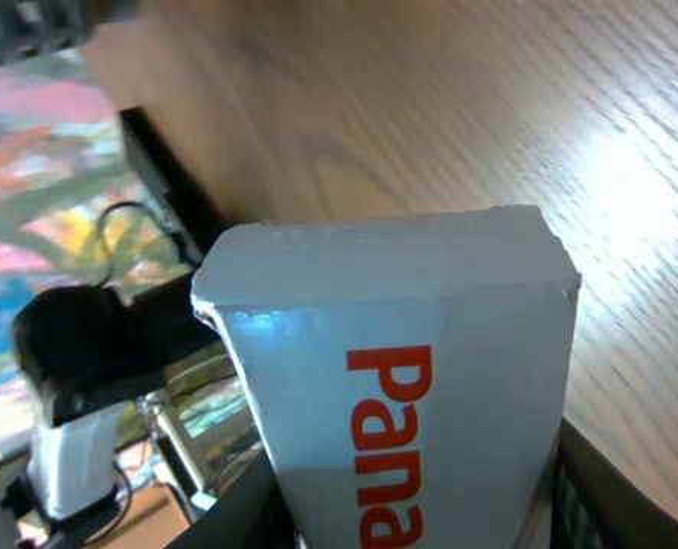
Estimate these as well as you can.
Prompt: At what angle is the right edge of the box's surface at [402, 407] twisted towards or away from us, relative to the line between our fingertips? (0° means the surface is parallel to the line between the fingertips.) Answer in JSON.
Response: {"direction": "away", "degrees": 4}

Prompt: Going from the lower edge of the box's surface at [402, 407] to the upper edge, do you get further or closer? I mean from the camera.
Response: closer

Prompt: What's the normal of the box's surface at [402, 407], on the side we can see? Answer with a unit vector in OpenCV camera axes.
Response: [-0.08, 0.38, -0.92]

